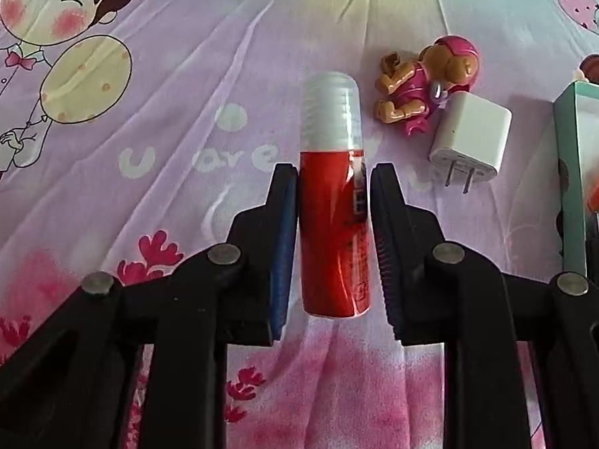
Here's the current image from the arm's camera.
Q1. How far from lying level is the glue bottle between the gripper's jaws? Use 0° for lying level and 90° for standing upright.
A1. 12 degrees.

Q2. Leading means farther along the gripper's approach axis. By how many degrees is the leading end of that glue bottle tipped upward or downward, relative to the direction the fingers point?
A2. 52 degrees upward.

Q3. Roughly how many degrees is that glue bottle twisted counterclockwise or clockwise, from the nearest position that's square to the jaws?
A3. 1 degree counterclockwise.

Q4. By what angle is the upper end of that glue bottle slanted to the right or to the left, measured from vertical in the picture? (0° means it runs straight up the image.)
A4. 1 degree to the left.

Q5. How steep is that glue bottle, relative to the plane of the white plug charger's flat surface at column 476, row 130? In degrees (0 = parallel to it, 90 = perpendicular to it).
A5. 7 degrees.

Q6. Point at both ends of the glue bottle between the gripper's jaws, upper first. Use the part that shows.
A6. column 330, row 72 and column 335, row 317

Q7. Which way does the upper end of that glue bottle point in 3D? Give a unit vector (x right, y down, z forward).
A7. x=0.00, y=-1.00, z=0.02

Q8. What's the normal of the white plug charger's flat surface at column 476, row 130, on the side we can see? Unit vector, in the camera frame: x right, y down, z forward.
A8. x=0.06, y=-0.15, z=-0.99

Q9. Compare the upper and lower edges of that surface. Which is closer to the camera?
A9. The lower edge.

